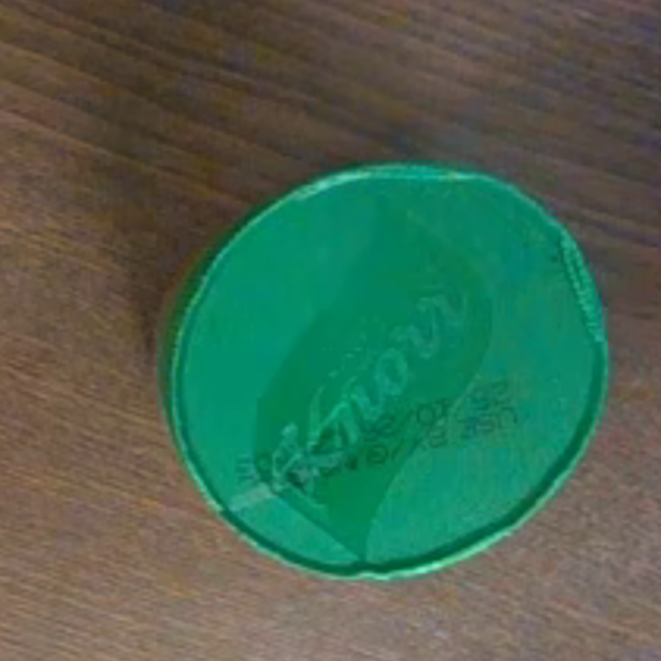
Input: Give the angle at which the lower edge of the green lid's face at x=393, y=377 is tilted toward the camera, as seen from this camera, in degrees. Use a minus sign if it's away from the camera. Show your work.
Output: Normal (right, down, forward): [0.17, 0.06, -0.98]
Result: -6
